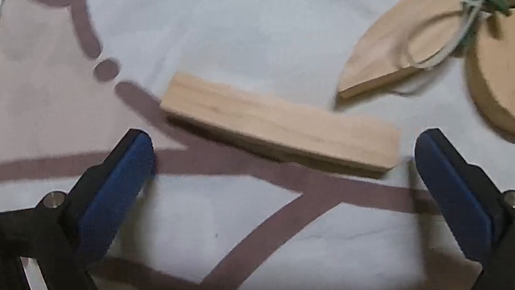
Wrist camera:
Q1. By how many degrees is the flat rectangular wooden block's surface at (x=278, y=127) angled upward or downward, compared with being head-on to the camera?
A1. Upward by 18 degrees.

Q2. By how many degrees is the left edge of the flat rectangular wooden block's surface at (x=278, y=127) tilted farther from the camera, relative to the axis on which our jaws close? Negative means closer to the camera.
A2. 0

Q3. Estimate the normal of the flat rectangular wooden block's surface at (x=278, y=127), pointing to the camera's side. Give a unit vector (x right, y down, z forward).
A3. [-0.06, -0.26, -0.96]

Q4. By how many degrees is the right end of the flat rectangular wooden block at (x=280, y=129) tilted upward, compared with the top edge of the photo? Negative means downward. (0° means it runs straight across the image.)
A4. -16

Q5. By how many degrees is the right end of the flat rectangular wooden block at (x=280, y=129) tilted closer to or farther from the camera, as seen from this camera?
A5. Closer to the camera by 5 degrees.

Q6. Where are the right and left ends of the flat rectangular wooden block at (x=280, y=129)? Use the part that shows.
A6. (x=399, y=158) and (x=163, y=92)

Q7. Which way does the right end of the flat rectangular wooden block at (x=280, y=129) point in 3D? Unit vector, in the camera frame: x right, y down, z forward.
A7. [0.95, 0.29, -0.12]

